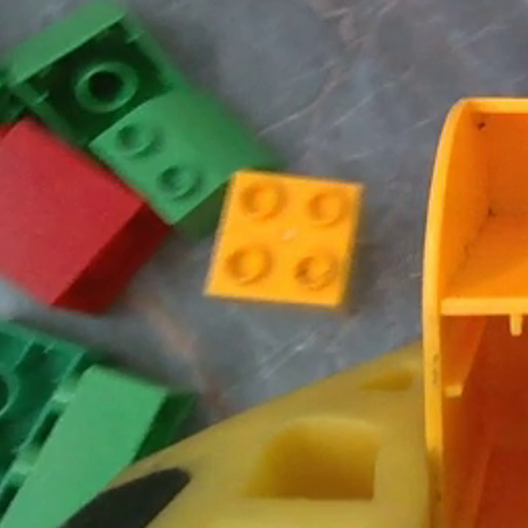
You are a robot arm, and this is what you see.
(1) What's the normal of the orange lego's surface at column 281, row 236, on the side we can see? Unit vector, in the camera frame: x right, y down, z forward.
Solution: (-0.13, -0.15, -0.98)
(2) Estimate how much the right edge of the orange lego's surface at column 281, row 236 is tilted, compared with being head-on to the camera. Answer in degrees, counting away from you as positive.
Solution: -6
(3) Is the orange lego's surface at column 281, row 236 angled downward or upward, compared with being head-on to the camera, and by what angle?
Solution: Upward by 11°.
